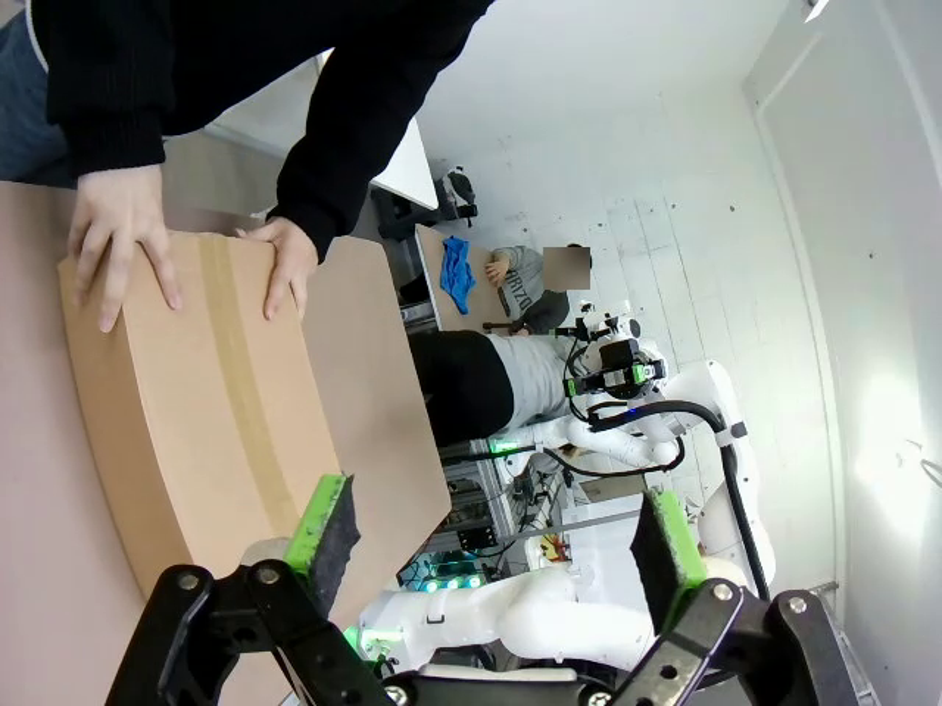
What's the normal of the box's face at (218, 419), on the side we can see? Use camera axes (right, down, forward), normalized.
x=0.92, y=-0.26, z=-0.30
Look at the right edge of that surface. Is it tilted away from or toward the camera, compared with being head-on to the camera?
away
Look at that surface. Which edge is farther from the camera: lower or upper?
the upper edge
